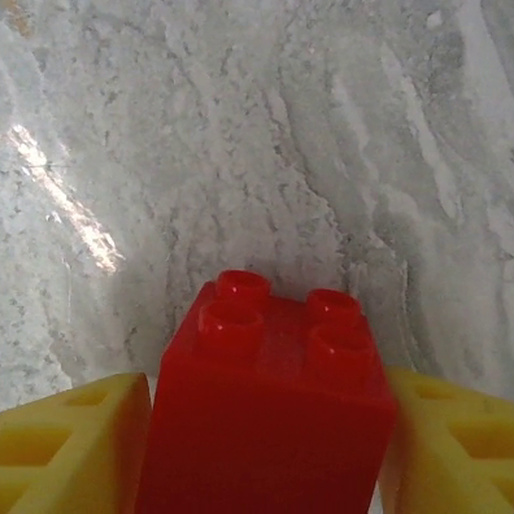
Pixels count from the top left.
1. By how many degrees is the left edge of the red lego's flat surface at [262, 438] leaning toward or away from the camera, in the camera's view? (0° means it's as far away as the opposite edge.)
Away by 1°.
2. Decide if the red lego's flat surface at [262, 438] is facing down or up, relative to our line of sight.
Down.
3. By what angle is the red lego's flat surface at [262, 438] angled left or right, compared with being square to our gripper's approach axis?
Left by 2°.
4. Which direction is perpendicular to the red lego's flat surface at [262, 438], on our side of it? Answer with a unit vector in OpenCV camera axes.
[-0.03, 0.30, -0.95]
